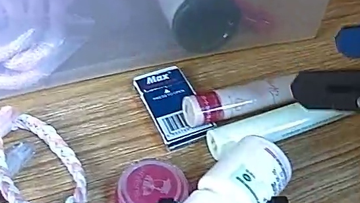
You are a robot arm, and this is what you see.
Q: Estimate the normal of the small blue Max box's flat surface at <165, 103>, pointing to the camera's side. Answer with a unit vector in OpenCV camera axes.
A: (0.03, -0.69, -0.73)
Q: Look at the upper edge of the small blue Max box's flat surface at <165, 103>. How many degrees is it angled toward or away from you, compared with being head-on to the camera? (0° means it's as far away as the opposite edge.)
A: away from me by 43°
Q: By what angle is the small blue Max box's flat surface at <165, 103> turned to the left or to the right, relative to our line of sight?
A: 0°
